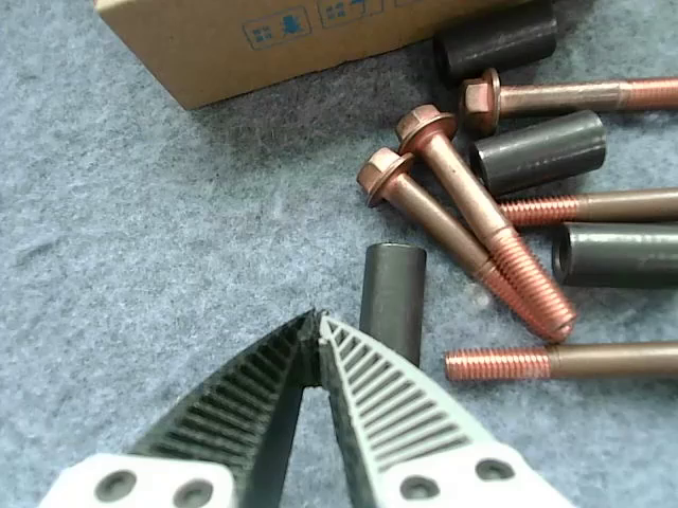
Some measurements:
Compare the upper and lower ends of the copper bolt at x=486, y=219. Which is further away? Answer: upper
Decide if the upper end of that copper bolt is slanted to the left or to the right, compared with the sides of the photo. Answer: left
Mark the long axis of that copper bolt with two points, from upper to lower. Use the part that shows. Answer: x=412, y=110 and x=567, y=335
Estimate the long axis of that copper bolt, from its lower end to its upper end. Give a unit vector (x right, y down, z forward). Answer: (-0.46, -0.83, 0.30)
